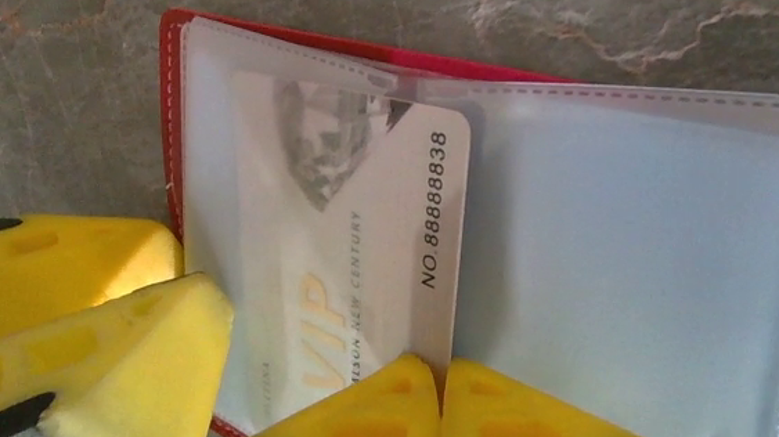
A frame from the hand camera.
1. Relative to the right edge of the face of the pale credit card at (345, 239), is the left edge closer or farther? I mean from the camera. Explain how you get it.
Normal (right, down, forward): (-0.62, 0.22, -0.75)
Result: Farther
